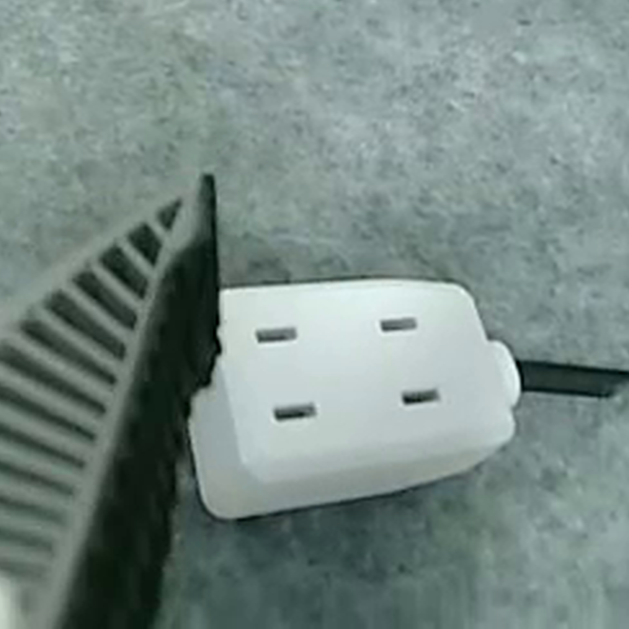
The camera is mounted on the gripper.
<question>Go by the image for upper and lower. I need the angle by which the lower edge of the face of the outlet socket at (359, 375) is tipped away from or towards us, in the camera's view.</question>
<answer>23° towards</answer>
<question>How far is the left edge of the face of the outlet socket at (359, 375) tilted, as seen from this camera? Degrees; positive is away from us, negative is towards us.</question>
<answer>-25</answer>
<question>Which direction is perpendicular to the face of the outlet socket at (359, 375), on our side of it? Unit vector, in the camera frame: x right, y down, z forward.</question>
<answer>x=0.36, y=-0.40, z=-0.84</answer>
